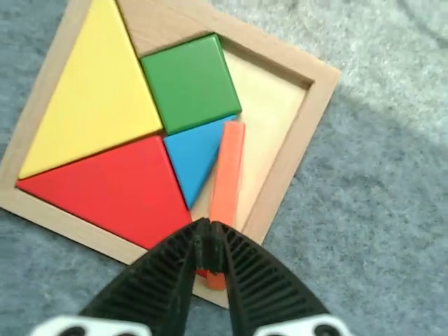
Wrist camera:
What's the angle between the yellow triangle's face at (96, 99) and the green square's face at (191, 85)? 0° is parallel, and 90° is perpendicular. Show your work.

Normal (right, down, forward): (-0.02, 0.04, -1.00)
Other normal: (-0.01, 0.04, -1.00)
Result: 1°

